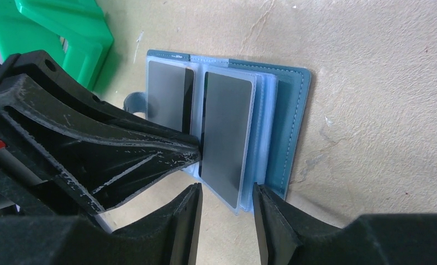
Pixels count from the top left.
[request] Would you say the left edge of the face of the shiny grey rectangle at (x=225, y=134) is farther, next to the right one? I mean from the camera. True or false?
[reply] True
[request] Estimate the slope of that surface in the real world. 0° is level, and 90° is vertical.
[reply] 10°
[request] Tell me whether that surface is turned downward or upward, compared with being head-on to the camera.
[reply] Down
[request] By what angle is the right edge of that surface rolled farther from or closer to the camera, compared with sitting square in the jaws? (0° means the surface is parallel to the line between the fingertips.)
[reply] Closer by 49°
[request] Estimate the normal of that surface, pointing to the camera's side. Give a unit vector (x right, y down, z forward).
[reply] (-0.78, 0.13, -0.61)
